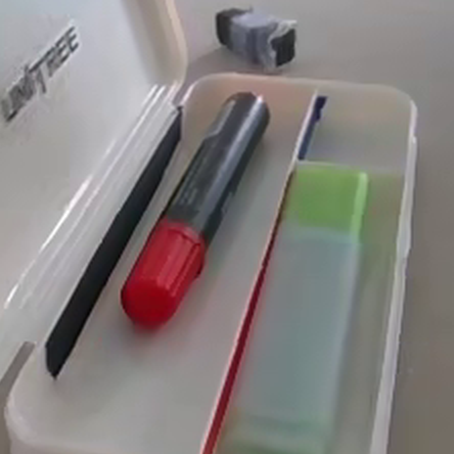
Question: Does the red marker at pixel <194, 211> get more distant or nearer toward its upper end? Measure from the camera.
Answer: more distant

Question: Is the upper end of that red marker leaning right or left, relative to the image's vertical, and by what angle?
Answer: 26 degrees right

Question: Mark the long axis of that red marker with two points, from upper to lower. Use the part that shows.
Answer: <252, 93> and <139, 324>

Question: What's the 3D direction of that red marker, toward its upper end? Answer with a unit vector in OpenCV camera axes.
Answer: x=0.24, y=-0.56, z=0.79

